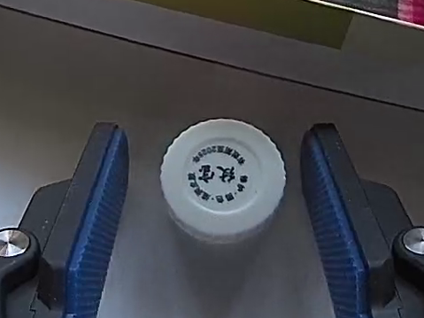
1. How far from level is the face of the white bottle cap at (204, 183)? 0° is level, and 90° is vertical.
5°
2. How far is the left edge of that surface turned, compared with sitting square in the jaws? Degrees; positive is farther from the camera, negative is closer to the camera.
3
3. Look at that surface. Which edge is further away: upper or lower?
upper
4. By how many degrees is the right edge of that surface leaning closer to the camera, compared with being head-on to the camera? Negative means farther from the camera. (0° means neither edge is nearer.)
3
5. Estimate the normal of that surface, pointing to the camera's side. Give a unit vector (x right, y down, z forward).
(-0.04, -0.30, -0.95)
